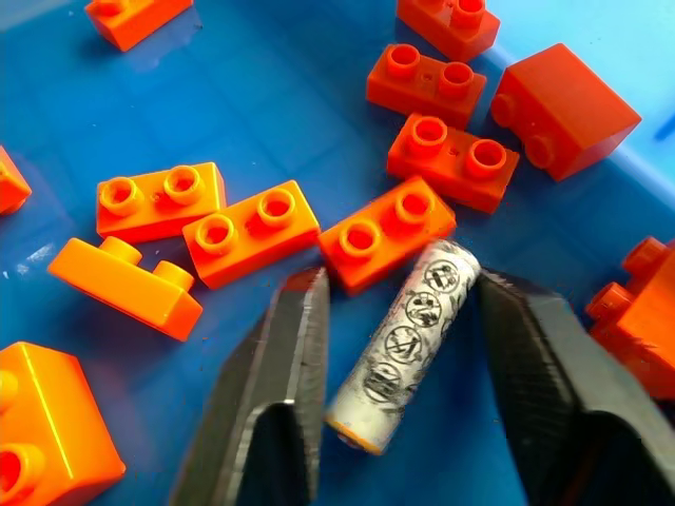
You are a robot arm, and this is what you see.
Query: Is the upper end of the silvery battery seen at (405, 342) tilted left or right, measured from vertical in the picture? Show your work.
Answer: Ends: upper (461, 246); lower (347, 442)
Result: right
